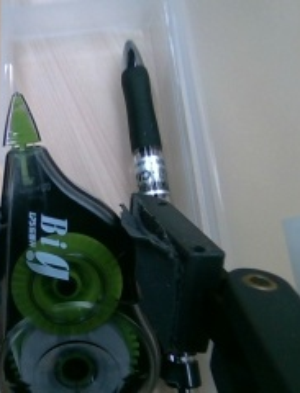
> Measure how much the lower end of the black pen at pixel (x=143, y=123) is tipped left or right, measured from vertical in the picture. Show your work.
Ends: lower (x=155, y=200); upper (x=129, y=41)
Result: Right by 9°
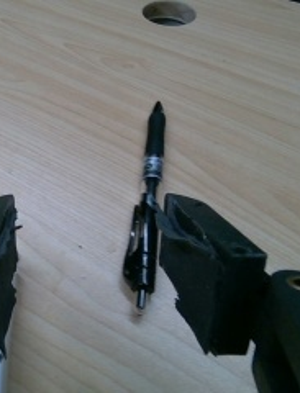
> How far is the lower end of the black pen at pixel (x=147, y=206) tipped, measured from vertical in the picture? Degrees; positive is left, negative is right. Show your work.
Ends: lower (x=134, y=311); upper (x=160, y=102)
Result: 7
